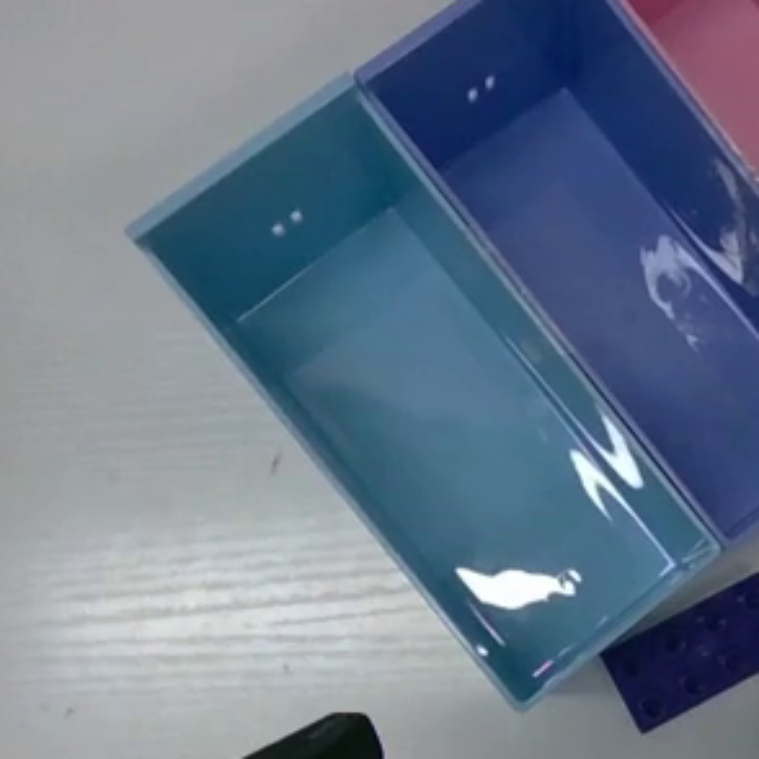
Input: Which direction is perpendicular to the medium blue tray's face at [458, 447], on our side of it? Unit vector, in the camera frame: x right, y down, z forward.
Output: [-0.16, -0.24, -0.96]
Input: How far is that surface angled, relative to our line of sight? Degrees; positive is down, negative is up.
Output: -11
